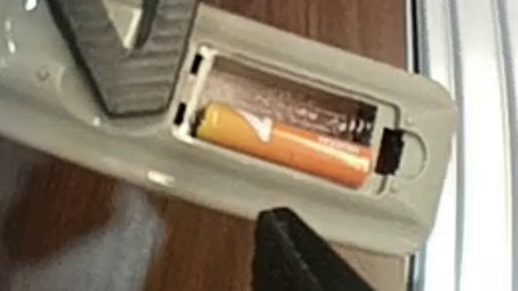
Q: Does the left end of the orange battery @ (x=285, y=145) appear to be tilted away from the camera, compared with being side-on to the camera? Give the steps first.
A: Ends: left (x=199, y=118); right (x=371, y=171)
Axis, right to left (right, down, forward): [-0.94, -0.31, -0.16]
Result: no
